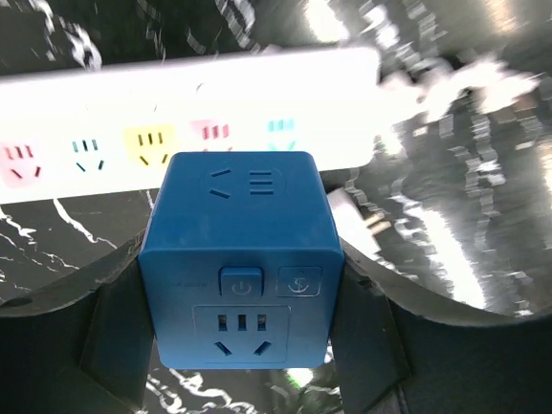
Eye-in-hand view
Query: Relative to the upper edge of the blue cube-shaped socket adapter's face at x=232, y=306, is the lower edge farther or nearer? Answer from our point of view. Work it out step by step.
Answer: Normal (right, down, forward): x=0.07, y=0.55, z=-0.84
Result: farther
